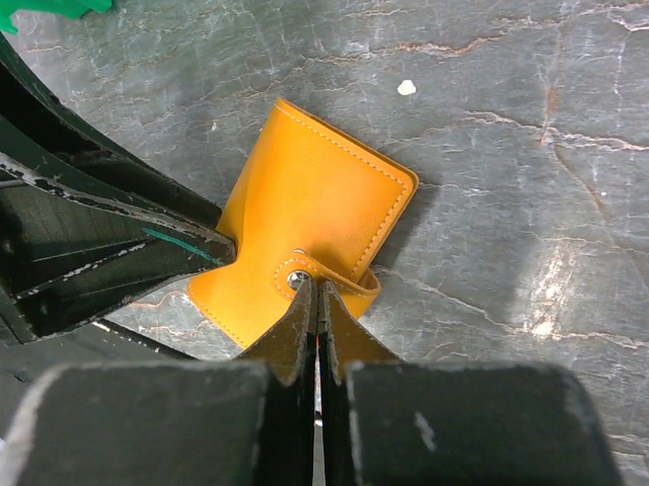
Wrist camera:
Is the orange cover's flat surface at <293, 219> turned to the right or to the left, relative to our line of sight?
Left.
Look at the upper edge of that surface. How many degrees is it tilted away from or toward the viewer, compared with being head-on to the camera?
0 degrees.
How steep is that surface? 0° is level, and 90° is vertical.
4 degrees.
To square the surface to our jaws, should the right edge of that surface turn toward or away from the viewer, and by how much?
Turn it 28 degrees away from the viewer.
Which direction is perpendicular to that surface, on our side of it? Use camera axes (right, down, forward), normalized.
x=-0.46, y=0.06, z=-0.89
